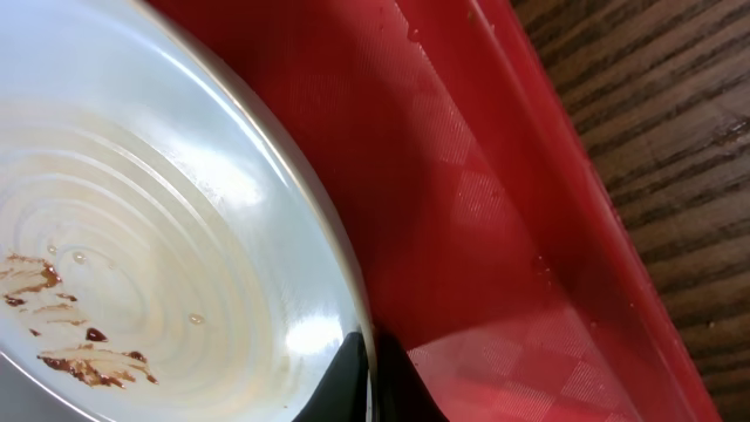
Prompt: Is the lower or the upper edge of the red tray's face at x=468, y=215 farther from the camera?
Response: The lower edge

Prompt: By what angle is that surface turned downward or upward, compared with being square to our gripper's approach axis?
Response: Downward by 1 deg

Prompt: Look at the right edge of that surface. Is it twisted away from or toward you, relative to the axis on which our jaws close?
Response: Toward me

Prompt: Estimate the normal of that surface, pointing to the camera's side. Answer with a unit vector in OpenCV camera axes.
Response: (-0.27, 0.41, -0.87)

